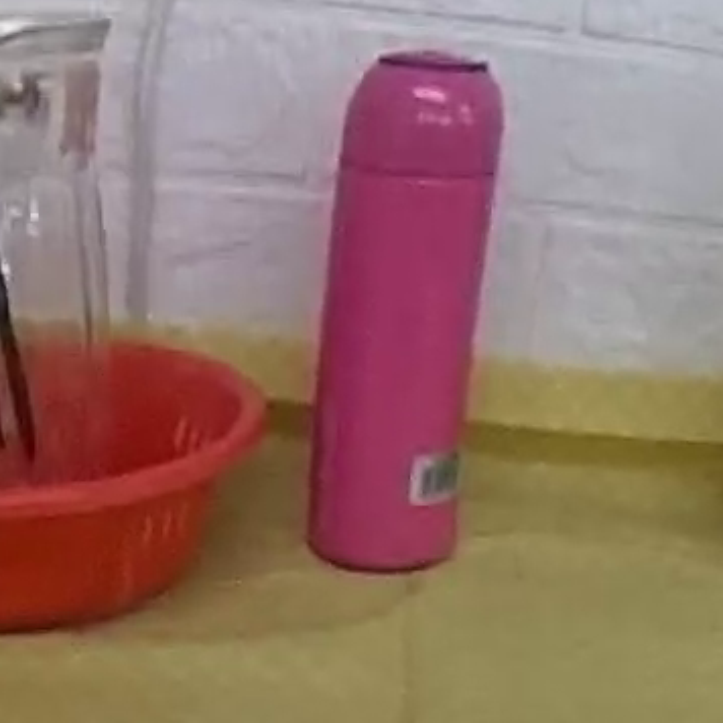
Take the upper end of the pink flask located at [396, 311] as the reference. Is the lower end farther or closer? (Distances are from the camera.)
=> farther
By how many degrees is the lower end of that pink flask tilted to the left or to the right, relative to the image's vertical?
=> left by 5 degrees
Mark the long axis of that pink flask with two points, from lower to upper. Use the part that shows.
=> [380, 571] and [427, 53]
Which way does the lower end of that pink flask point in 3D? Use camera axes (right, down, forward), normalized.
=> x=-0.05, y=0.97, z=0.24
